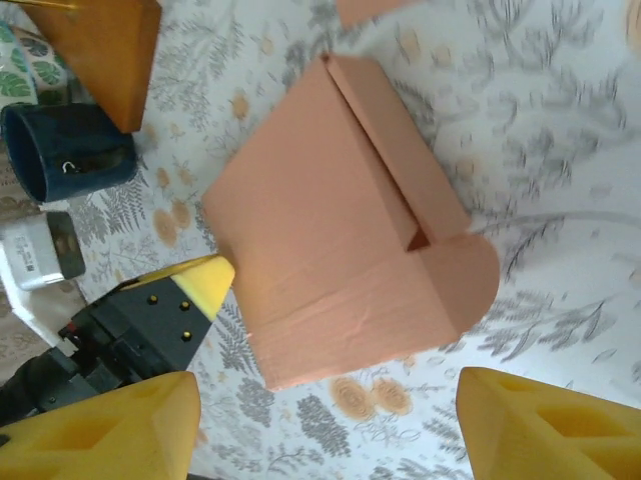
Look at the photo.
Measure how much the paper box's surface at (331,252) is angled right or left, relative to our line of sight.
45° left
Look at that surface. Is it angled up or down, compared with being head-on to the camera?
down
